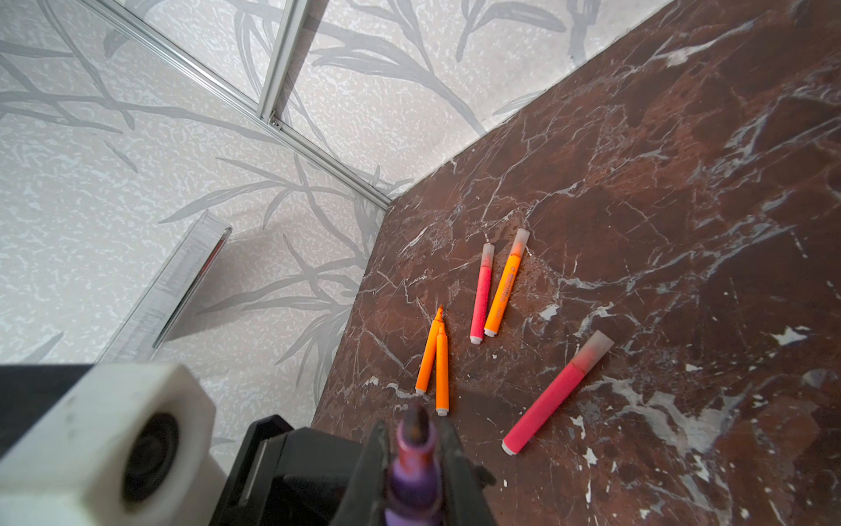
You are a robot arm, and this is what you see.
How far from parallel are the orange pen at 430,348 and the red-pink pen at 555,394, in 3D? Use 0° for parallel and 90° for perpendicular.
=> 38 degrees
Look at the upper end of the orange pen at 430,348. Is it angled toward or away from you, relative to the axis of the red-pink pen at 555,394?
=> away
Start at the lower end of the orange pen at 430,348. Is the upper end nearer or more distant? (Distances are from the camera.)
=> more distant
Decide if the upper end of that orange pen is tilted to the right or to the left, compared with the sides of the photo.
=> right
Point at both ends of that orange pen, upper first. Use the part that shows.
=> 440,305 and 420,394
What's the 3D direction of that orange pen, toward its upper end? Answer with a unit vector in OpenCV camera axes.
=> [0.25, -0.88, 0.40]
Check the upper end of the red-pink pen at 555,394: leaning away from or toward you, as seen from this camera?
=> toward
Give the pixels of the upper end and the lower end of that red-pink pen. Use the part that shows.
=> 606,335 and 506,452
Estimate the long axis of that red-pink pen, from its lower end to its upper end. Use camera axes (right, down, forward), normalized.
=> [0.58, -0.80, -0.15]
